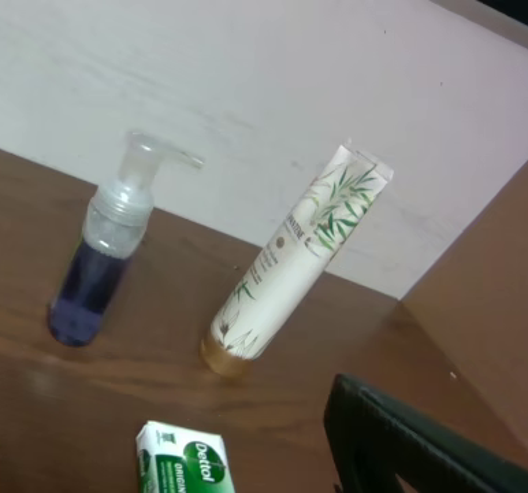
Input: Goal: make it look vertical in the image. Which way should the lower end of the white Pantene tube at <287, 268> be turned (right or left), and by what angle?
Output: Turn it 35° right.
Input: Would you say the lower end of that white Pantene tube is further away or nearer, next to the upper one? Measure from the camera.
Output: Further away.
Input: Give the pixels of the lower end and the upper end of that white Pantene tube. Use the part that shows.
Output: <216, 371> and <365, 154>
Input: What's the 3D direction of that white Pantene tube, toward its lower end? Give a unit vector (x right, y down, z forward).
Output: [-0.49, 0.81, 0.31]
